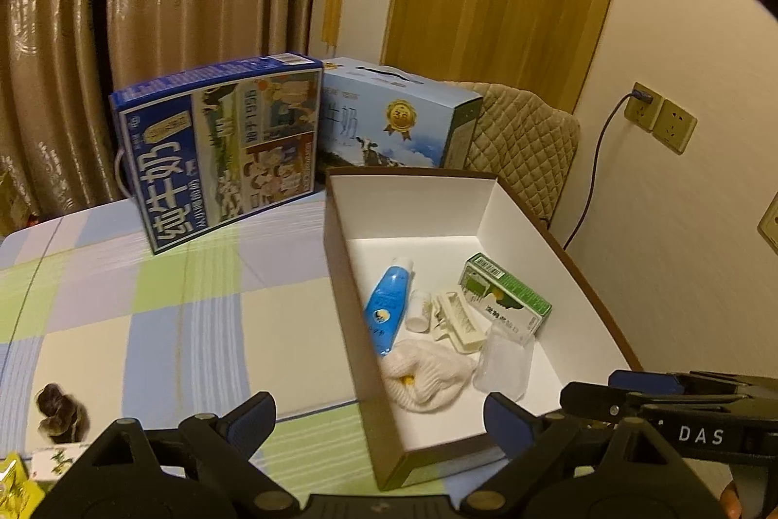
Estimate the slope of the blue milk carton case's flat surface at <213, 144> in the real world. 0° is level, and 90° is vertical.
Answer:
90 degrees
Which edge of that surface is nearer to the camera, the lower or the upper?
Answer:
Upper
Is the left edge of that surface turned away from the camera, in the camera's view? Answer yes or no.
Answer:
No
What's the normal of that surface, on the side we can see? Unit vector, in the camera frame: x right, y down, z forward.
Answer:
[0.65, 0.58, -0.49]
